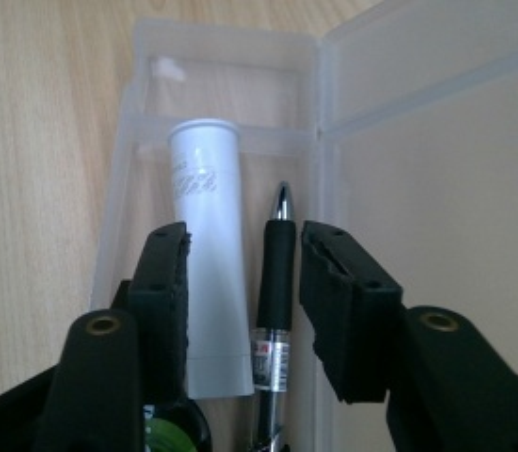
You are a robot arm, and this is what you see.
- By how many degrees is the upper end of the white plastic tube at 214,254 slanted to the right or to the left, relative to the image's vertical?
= 6 degrees to the left
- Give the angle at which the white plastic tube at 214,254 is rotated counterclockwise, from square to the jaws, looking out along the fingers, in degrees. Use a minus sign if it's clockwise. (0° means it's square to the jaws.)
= 7
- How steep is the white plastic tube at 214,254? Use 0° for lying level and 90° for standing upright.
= 5 degrees
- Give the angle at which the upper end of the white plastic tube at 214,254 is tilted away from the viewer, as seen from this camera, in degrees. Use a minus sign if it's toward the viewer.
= 6
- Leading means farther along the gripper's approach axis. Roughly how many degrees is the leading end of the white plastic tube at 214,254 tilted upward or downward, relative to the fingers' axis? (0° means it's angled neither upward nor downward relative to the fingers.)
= 63 degrees upward
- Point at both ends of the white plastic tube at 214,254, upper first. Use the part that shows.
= 200,119 and 229,396
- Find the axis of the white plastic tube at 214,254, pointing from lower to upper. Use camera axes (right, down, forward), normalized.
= x=-0.12, y=-0.98, z=0.15
